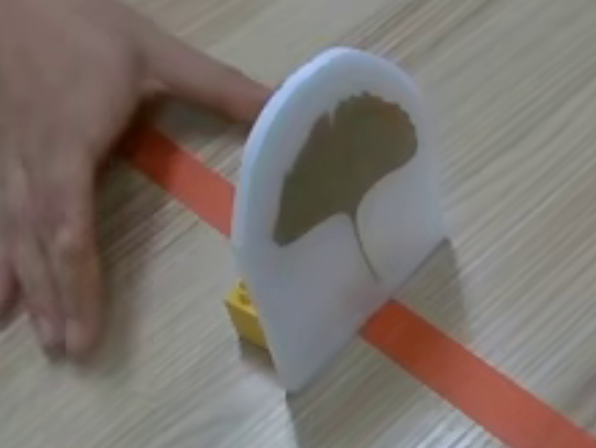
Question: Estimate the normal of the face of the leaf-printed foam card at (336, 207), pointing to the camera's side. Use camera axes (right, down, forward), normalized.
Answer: (0.69, 0.37, -0.62)

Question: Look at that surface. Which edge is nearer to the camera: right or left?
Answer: The left edge.

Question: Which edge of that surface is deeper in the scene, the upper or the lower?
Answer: The lower edge.

